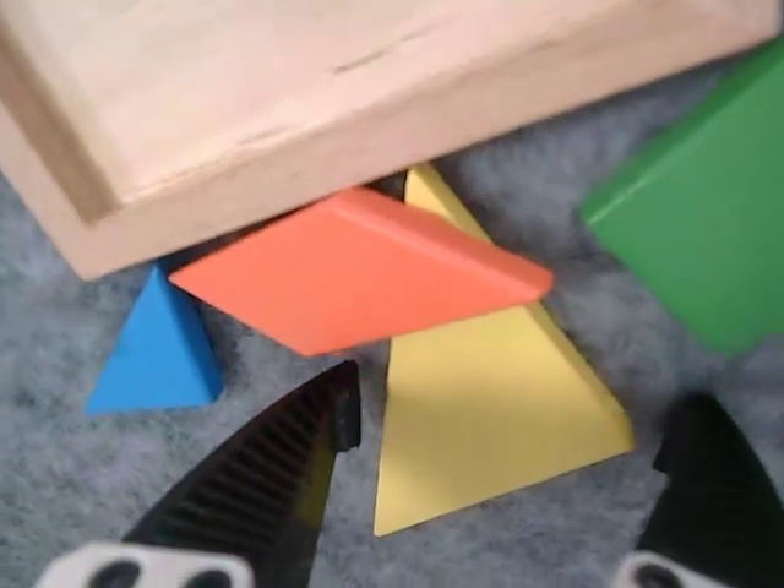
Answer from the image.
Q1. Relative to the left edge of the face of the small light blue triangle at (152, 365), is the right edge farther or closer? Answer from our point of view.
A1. Closer.

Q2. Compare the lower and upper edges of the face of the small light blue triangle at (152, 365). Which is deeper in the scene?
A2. Lower.

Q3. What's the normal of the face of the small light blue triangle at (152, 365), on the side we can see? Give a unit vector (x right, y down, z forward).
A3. (-0.15, 0.41, -0.90)

